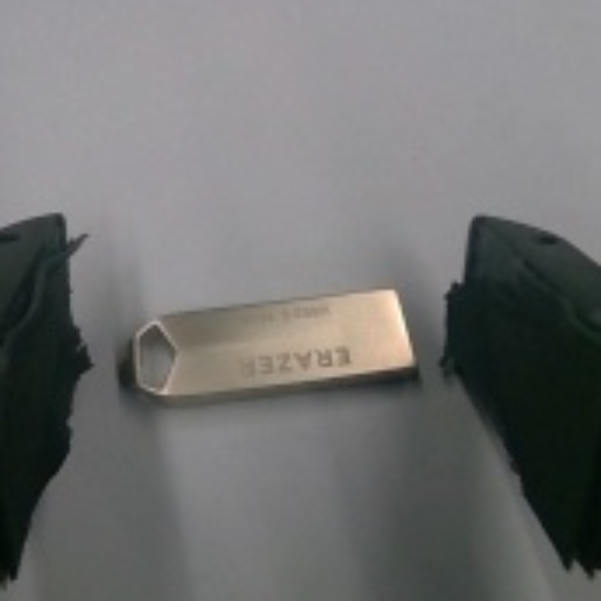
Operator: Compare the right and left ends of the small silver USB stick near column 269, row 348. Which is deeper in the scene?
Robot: The right end
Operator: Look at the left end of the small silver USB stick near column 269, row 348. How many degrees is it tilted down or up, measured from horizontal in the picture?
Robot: Down by 6 degrees
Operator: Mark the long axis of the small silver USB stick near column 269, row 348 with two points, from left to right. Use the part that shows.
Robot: column 130, row 363 and column 411, row 332
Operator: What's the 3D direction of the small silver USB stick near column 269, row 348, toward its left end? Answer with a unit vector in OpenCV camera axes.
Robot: x=-0.98, y=0.11, z=-0.19
